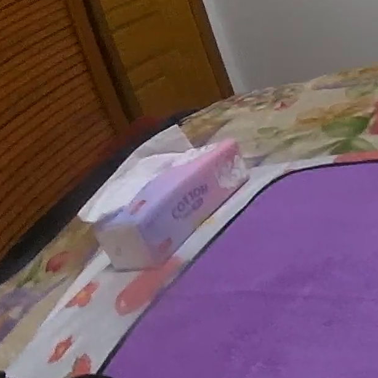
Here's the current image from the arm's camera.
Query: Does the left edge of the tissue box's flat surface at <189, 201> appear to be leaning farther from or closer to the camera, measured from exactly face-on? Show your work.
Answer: Normal (right, down, forward): x=0.64, y=-0.08, z=-0.76
Result: Closer to the camera.
